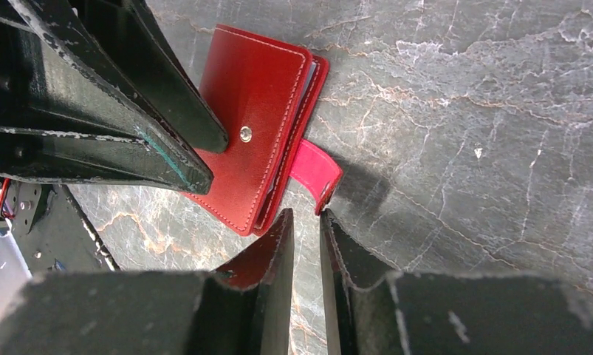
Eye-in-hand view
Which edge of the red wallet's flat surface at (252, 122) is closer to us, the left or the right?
right
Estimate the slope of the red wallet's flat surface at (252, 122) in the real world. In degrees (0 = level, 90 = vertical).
2°
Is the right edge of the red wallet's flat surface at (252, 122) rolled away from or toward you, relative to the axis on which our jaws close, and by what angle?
toward by 31°
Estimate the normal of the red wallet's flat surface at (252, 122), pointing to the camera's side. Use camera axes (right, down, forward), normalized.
(-0.55, 0.03, -0.84)
